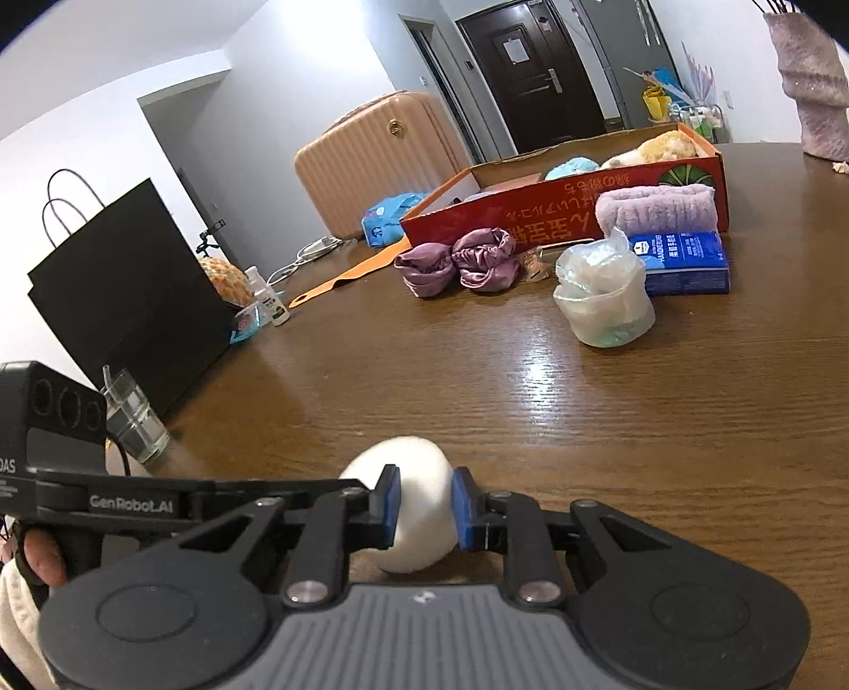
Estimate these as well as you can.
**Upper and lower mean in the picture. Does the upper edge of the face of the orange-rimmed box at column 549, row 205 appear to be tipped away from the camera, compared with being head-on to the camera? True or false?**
False.

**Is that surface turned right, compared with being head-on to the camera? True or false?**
False.

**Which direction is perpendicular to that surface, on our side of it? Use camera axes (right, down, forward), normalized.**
x=-0.38, y=0.66, z=-0.65

